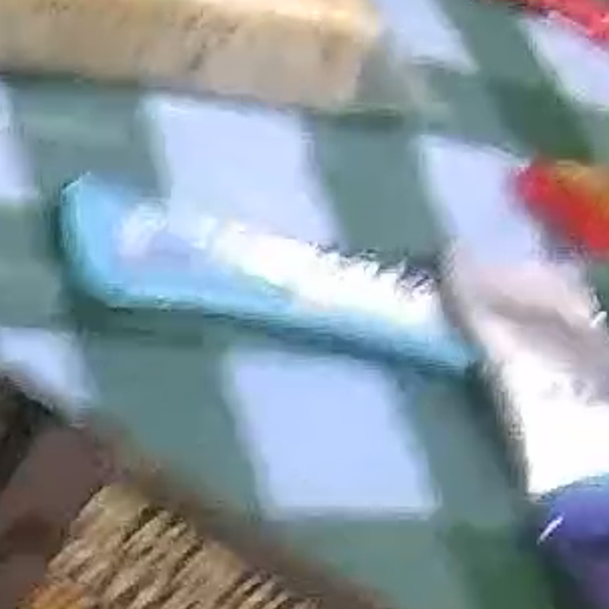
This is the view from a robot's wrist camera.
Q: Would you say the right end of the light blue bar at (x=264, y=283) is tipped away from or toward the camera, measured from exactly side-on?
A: Away from the camera.
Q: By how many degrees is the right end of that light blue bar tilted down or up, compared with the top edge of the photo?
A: 14° down.
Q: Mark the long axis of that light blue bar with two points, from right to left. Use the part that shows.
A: (x=478, y=345) and (x=46, y=234)
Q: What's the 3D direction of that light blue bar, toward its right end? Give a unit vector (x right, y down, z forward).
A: x=0.89, y=0.19, z=0.42
